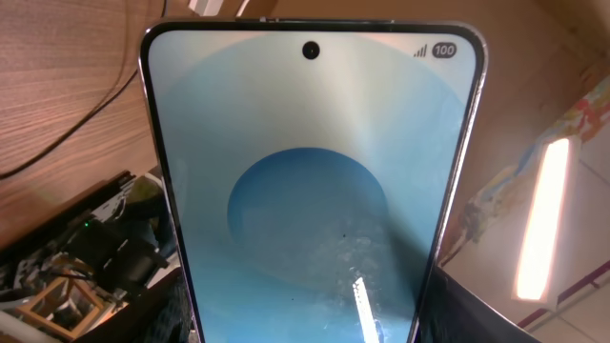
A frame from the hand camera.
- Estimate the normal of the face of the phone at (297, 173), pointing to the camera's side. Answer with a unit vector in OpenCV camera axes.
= [0.01, 0.41, -0.91]
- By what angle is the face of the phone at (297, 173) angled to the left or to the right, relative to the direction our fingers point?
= 1° right.
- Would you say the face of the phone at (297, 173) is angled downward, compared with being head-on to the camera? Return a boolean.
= True
